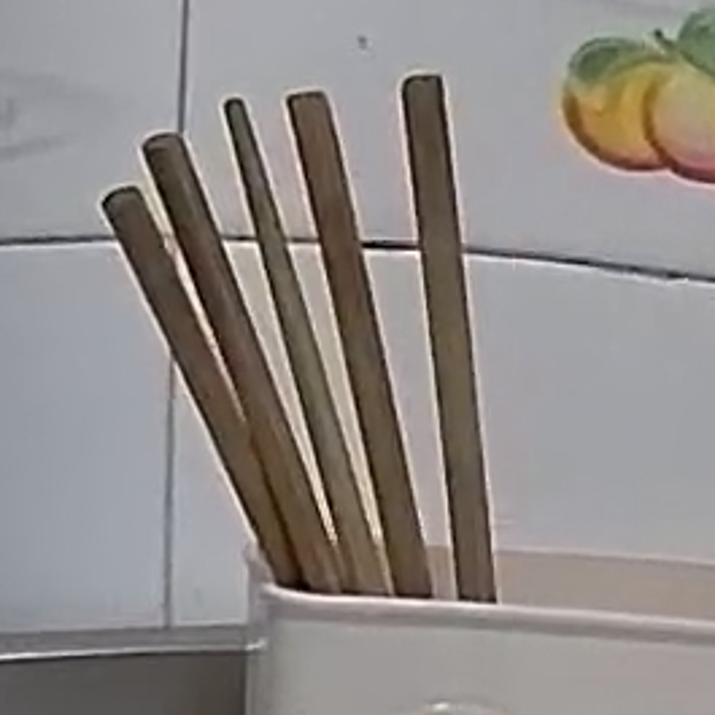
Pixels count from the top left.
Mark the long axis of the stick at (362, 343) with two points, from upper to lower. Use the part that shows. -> (306, 92) and (415, 599)
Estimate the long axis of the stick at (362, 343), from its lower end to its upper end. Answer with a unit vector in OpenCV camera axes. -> (-0.18, -0.96, -0.23)
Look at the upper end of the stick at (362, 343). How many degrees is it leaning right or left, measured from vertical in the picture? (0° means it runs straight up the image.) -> 12 deg left.
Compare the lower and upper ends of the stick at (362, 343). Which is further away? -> The lower end.
